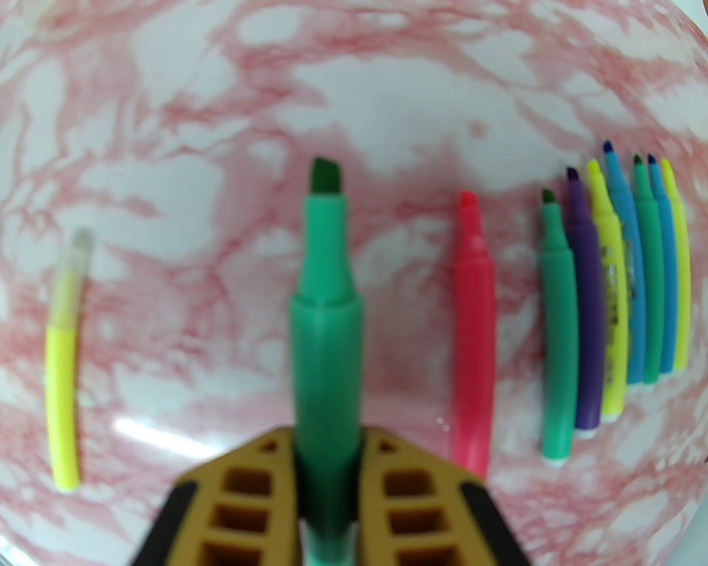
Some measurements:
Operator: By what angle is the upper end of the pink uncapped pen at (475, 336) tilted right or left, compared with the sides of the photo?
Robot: 0 deg.
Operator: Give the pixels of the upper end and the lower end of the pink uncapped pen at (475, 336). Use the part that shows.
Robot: (466, 190) and (466, 479)
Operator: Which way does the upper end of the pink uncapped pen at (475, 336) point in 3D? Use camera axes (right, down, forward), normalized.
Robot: [-0.04, -1.00, 0.01]
